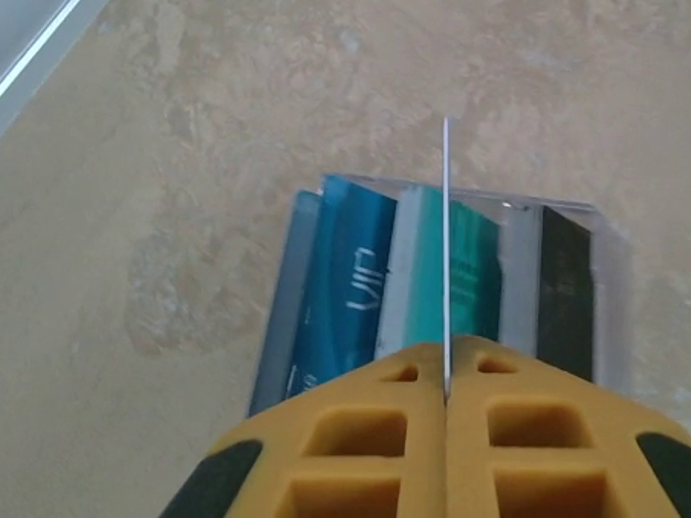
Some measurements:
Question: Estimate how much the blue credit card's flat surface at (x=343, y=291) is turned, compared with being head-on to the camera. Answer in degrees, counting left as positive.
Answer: -12

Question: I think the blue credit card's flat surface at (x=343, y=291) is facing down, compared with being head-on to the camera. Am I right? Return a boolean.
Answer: false

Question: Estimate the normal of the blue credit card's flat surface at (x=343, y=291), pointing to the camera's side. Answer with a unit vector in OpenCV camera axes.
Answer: (0.20, -0.19, -0.96)

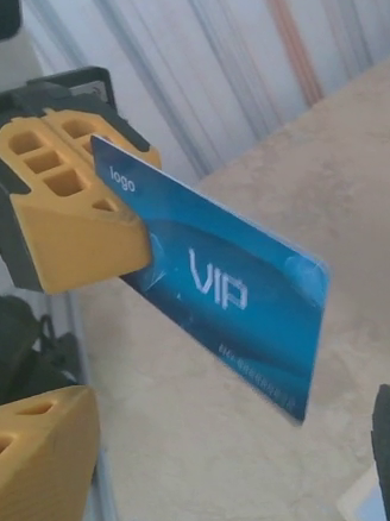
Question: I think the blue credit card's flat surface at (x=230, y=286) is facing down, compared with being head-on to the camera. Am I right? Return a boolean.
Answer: true

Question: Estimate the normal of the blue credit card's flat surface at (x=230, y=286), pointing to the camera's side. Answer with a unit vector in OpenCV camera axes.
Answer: (-0.76, 0.40, -0.52)

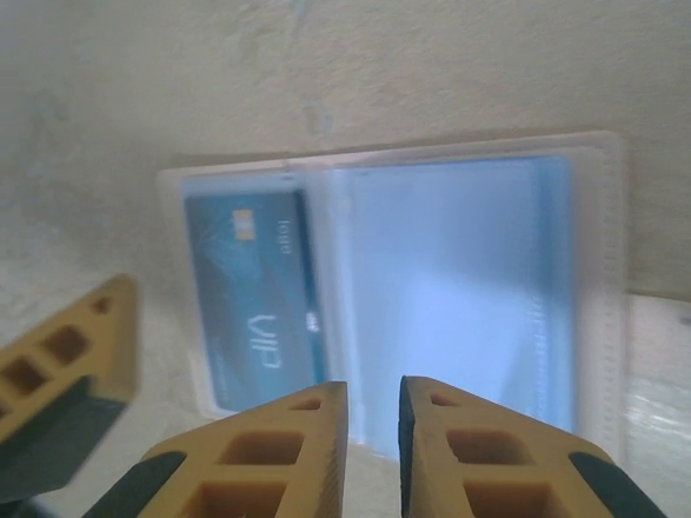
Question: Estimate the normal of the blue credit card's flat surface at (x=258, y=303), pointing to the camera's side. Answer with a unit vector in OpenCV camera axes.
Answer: (-0.52, 0.24, -0.82)

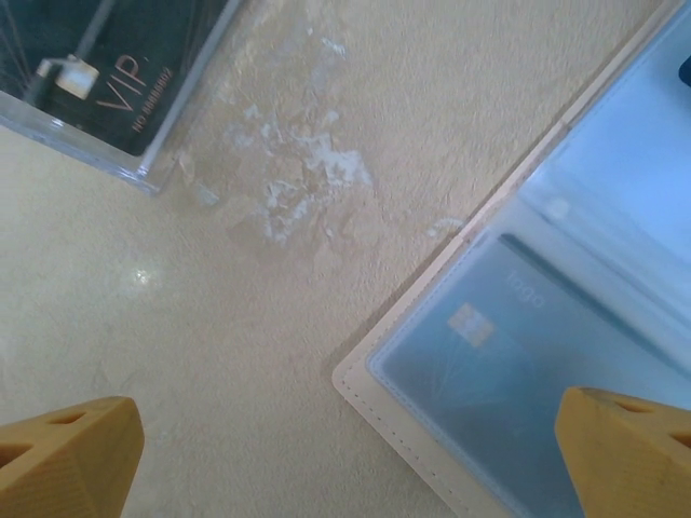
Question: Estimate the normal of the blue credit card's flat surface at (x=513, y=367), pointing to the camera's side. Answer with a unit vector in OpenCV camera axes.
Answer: (-0.32, -0.10, -0.94)

